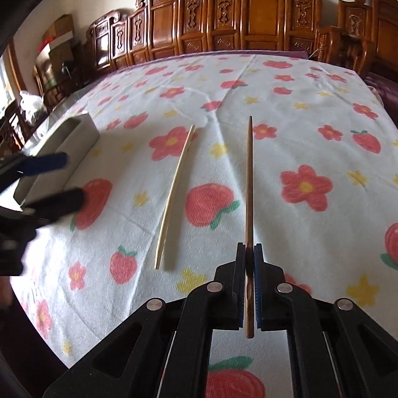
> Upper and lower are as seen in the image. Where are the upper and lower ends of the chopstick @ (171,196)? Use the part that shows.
(193,124) and (156,269)
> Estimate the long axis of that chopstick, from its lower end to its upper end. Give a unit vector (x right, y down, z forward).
[0.14, -0.84, 0.53]
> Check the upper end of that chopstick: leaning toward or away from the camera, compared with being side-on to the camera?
Away from the camera
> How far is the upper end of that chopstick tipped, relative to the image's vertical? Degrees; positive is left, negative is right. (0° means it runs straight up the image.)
-14
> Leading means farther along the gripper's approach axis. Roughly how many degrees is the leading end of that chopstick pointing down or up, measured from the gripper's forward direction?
43° up
